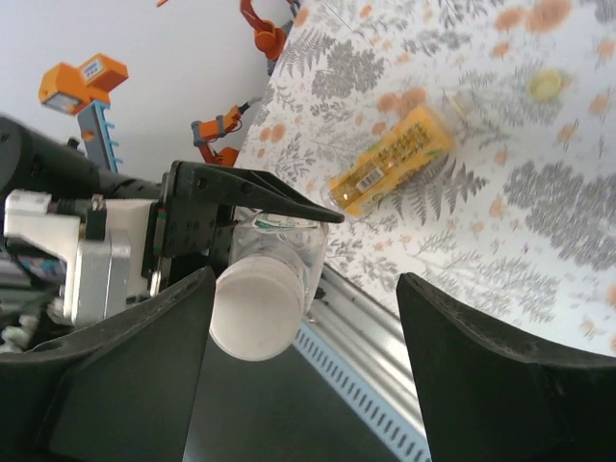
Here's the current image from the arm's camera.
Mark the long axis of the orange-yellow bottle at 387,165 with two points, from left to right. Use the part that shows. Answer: 338,206 and 441,120
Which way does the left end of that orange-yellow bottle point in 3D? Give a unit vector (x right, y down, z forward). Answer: (-0.65, 0.54, 0.53)
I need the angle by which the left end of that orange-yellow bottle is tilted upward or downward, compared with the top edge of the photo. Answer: 40 deg down
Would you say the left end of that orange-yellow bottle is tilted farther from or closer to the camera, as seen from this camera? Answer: Farther
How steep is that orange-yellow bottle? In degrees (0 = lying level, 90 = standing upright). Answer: 1 deg
